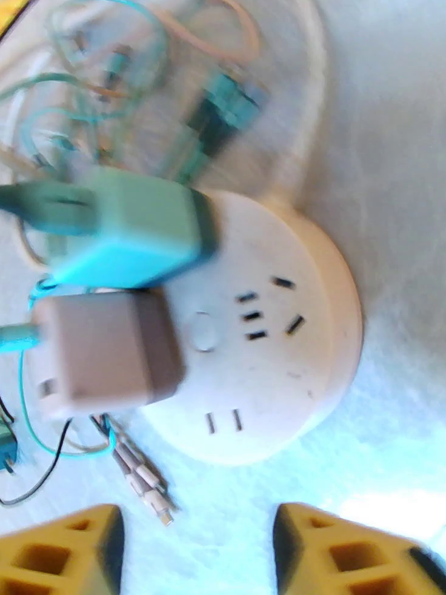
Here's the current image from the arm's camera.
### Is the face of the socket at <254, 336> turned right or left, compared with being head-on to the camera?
left

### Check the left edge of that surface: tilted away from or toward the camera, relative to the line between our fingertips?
away

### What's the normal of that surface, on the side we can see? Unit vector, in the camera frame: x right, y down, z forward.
[-0.60, 0.05, -0.80]

